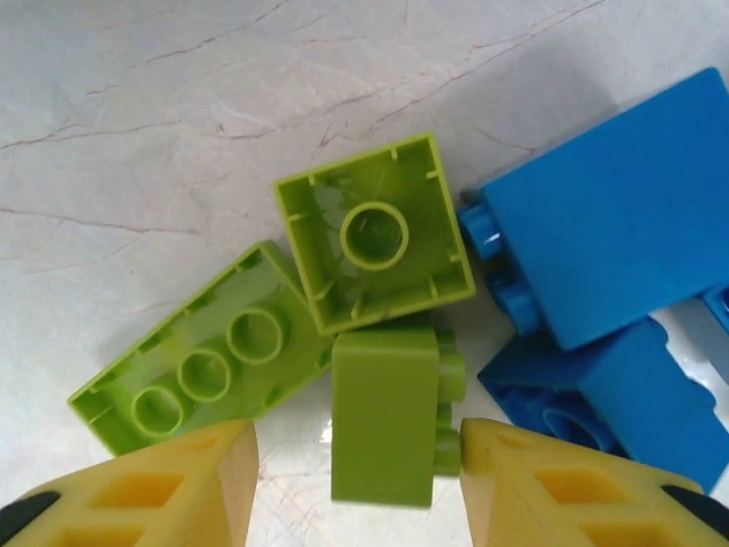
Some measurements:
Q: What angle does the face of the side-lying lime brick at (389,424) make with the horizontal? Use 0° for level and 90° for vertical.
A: 1°
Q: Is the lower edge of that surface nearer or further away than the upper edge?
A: further away
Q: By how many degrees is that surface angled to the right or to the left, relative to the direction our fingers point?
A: 7° to the left
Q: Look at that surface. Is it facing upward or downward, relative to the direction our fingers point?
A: upward
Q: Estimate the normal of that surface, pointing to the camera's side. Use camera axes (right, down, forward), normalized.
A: x=-0.10, y=0.15, z=-0.98
